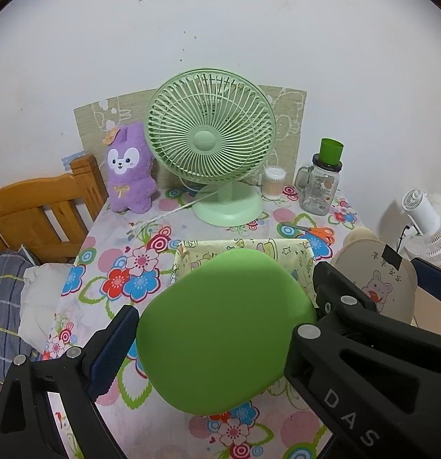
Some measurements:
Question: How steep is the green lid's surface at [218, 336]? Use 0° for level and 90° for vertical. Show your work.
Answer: Normal (right, down, forward): [-0.12, -0.51, -0.85]
Up: [-0.02, -0.73, -0.68]
Result: 17°.

